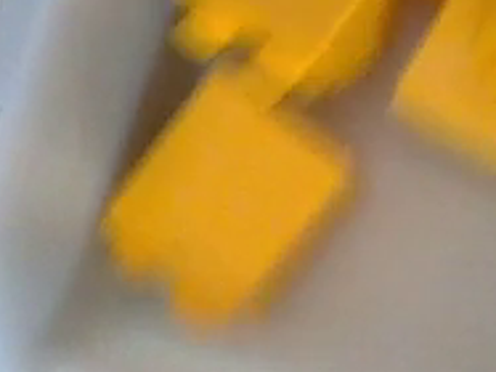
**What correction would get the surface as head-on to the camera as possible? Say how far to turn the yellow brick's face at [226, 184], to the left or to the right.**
Turn it 12 degrees to the right.

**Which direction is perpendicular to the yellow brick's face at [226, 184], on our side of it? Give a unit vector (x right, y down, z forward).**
(-0.18, -0.09, -0.98)

